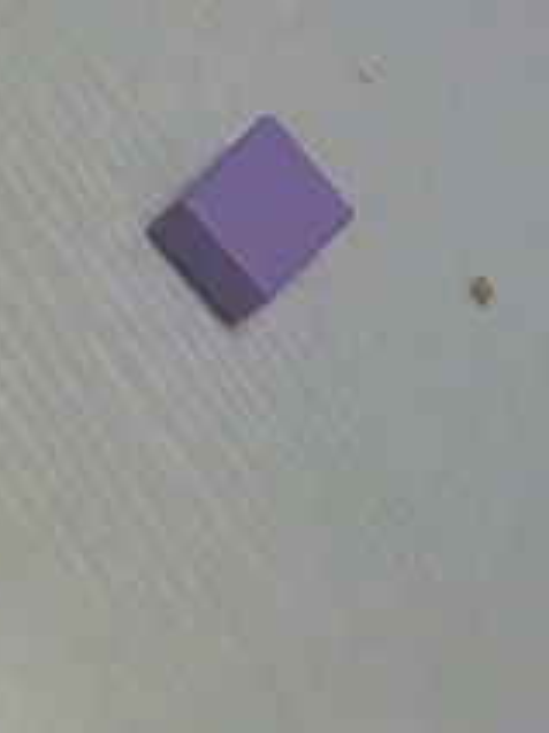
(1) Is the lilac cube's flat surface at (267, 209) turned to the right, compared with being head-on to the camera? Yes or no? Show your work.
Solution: Normal (right, down, forward): (0.47, -0.29, -0.83)
Result: yes
